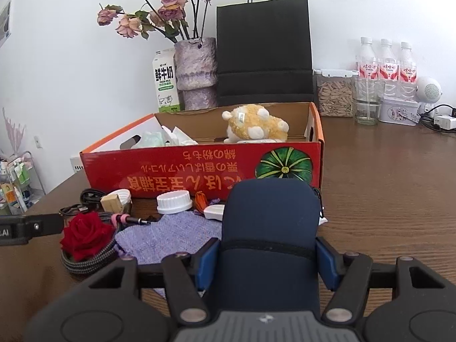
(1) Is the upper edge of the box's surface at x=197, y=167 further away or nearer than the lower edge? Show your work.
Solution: Normal (right, down, forward): x=-0.25, y=0.46, z=-0.85
Result: nearer
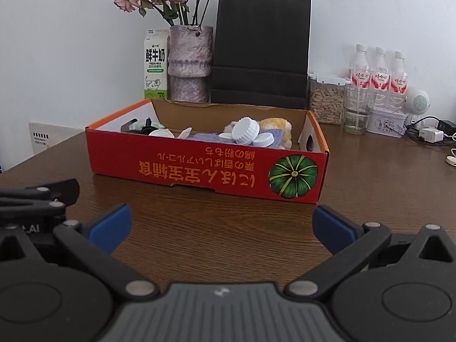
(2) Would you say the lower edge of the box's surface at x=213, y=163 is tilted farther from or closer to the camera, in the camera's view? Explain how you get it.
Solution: Normal (right, down, forward): x=-0.17, y=0.46, z=-0.87
Result: farther from the camera
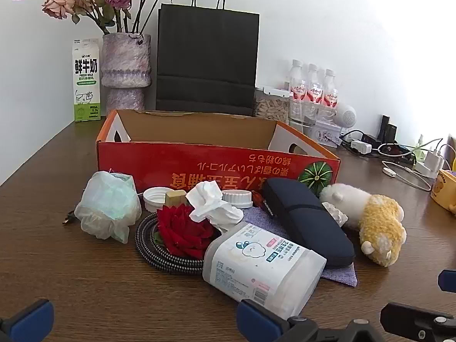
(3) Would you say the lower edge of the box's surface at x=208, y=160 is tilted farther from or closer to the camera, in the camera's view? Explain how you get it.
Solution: Normal (right, down, forward): x=0.25, y=0.40, z=-0.88
Result: farther from the camera
